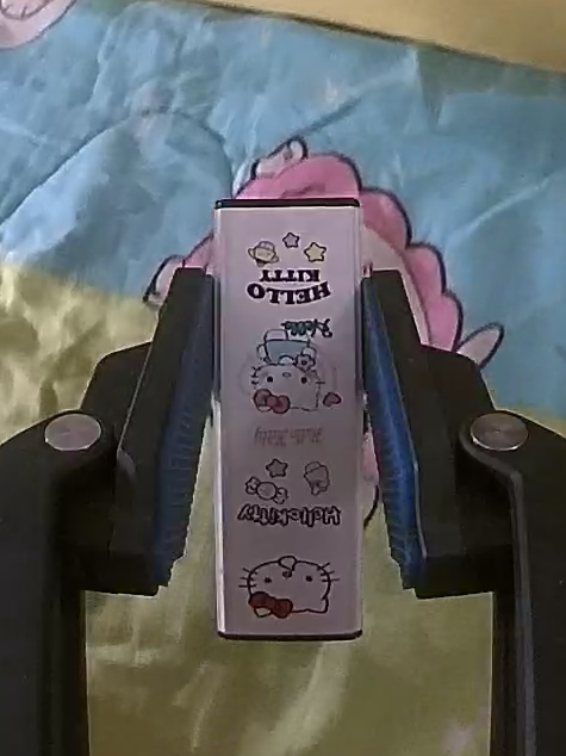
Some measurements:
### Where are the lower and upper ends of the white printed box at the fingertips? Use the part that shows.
(289, 638) and (288, 199)

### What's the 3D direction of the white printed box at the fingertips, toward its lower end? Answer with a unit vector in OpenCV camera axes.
[0.00, 1.00, 0.00]

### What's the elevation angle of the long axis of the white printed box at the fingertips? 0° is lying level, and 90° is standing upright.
15 degrees

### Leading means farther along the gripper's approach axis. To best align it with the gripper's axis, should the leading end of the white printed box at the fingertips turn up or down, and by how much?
turn it down by 53 degrees

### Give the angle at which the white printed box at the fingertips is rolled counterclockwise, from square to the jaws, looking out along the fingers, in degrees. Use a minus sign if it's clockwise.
0

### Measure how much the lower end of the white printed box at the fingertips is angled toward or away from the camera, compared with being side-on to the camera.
away from the camera by 4 degrees

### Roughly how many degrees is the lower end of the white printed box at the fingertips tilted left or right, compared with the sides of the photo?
0 degrees

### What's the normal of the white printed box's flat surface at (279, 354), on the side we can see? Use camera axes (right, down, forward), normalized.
[-0.11, -0.04, -0.99]

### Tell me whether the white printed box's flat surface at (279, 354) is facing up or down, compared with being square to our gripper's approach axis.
up

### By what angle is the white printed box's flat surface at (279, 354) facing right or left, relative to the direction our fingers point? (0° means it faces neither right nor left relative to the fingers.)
left by 7 degrees

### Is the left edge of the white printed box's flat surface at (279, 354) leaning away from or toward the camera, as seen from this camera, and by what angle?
away from the camera by 6 degrees

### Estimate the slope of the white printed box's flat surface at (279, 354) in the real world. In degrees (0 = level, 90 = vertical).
13 degrees

